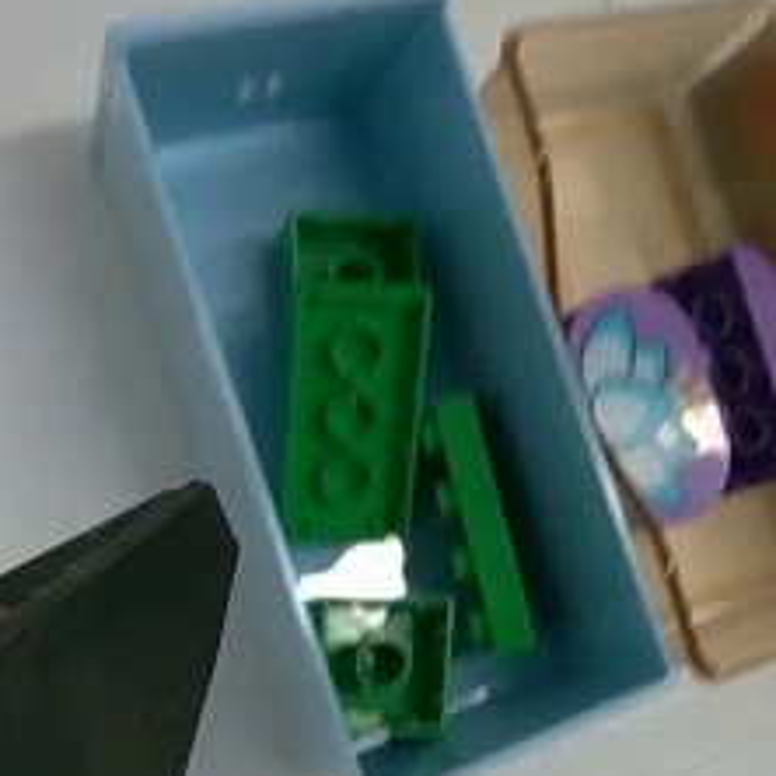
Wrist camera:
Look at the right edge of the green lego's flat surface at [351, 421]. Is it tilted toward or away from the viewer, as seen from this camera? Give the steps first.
Normal (right, down, forward): [0.20, 0.23, -0.95]
Result: Away
